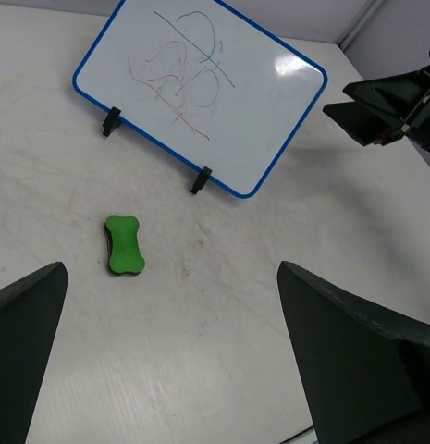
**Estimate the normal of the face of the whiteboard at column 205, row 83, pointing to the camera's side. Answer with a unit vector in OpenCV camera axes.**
[0.10, 0.04, -0.99]

